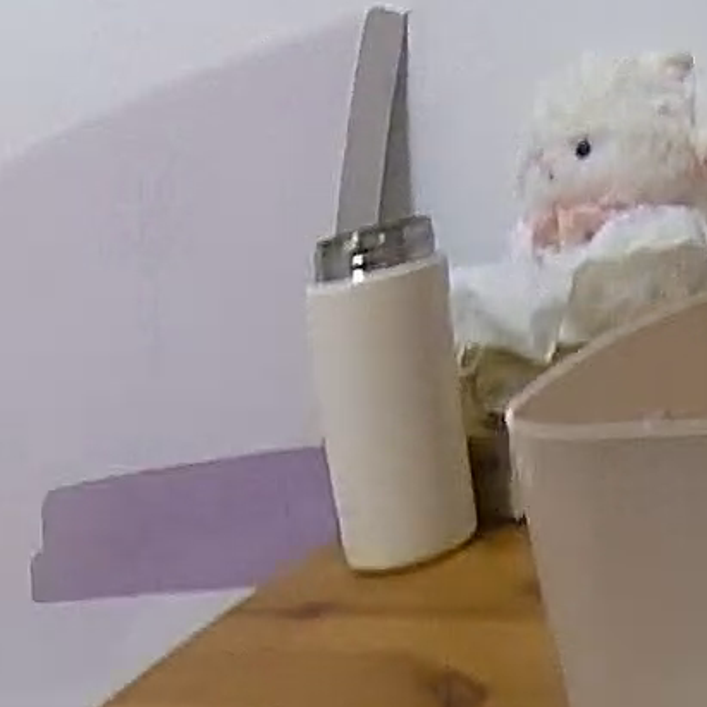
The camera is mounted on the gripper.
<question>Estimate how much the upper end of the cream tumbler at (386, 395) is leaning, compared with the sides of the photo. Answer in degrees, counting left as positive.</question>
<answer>6</answer>
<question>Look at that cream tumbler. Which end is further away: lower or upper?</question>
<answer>the lower end</answer>
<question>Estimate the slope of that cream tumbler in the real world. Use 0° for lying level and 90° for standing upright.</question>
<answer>88°</answer>
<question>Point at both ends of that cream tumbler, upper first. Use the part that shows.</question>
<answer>(372, 225) and (410, 565)</answer>
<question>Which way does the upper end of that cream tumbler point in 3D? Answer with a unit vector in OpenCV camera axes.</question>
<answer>(-0.18, -0.97, -0.18)</answer>
